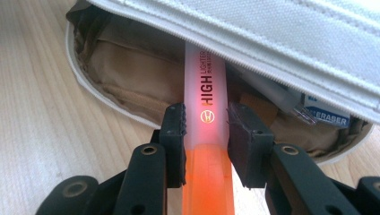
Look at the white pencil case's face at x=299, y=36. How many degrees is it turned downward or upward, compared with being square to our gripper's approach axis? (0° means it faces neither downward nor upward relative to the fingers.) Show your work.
Normal (right, down, forward): (-0.26, 0.34, -0.90)
Fingers: (-0.01, -0.31, 0.95)
Result: downward by 3 degrees
